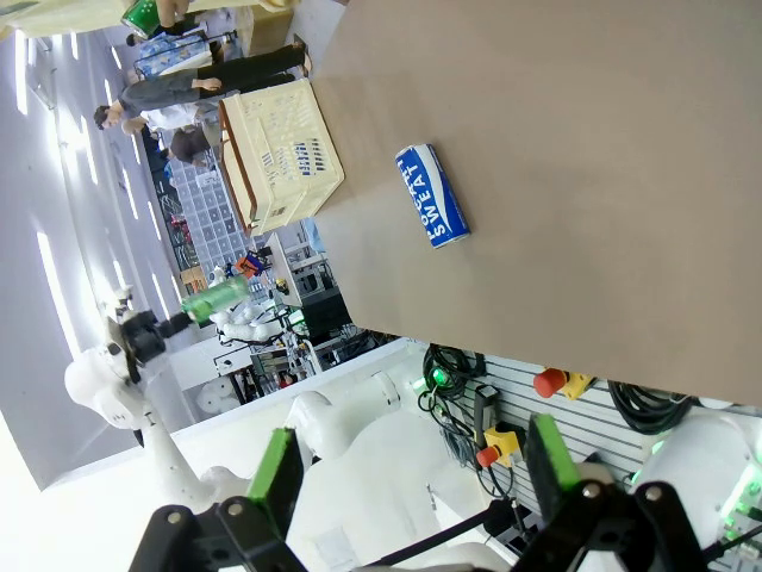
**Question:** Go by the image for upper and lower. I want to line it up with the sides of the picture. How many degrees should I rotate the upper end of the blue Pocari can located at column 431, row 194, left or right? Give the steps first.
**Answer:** Ends: upper column 410, row 146; lower column 452, row 242
Result: Turn it right by 24 degrees

